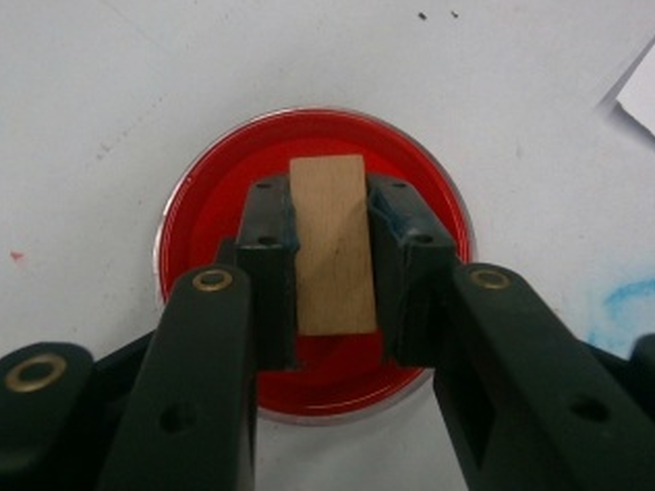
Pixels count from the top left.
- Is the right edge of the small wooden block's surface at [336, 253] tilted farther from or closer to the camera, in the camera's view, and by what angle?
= Farther from the camera by 5 deg
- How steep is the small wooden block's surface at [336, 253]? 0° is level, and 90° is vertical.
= 8 deg
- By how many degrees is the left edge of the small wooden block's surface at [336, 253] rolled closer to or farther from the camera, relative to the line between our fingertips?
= Closer to the camera by 1 deg
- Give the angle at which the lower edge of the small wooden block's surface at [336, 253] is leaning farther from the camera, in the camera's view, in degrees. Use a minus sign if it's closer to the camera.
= -2
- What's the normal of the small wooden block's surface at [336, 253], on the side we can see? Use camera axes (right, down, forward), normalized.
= (0.07, -0.04, -1.00)
